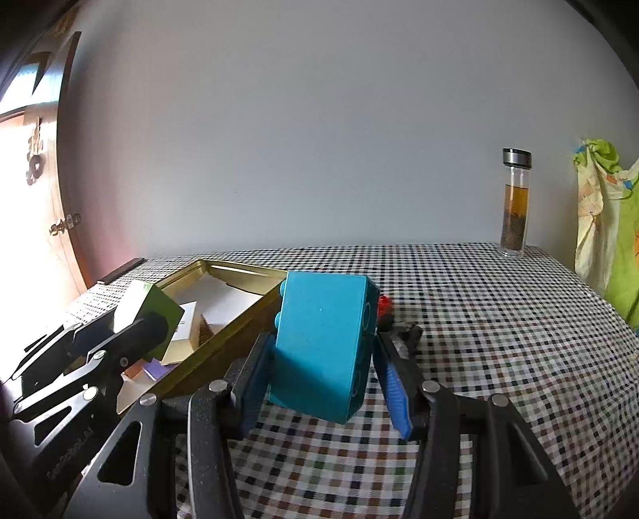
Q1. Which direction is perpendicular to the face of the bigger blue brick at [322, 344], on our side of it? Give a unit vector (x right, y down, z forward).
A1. x=-0.37, y=-0.25, z=-0.90

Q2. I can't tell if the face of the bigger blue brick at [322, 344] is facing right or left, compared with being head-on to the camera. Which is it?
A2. Left.

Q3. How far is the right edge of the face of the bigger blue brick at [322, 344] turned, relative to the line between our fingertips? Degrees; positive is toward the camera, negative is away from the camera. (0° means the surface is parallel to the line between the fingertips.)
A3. 21

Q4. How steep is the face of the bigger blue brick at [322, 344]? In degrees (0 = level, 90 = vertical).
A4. 53°.

